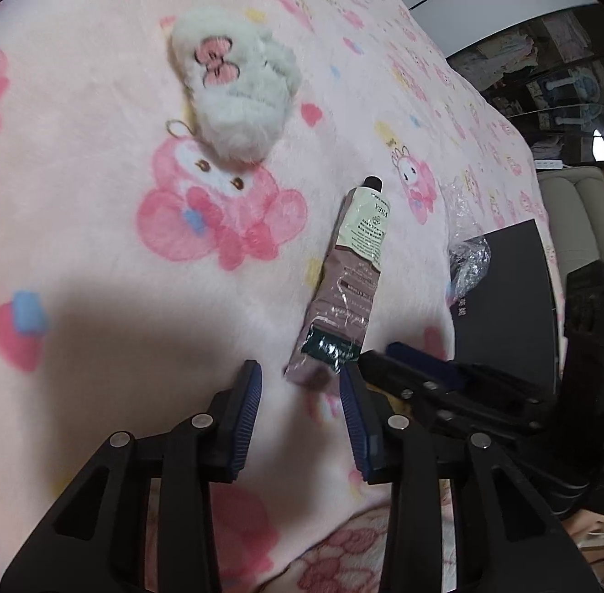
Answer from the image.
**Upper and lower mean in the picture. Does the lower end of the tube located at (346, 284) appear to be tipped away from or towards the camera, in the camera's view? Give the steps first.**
Ends: lower (312, 391); upper (375, 176)
Axis, upper to lower (right, down, forward): (-0.31, 0.89, -0.34)
Result: towards

